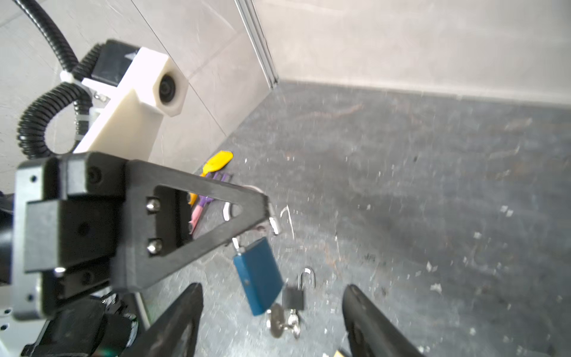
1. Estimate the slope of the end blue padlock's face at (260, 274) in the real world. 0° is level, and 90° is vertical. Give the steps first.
Normal (right, down, forward): [0.75, -0.35, -0.56]
Up: [-0.34, -0.58, -0.74]
Result: 69°
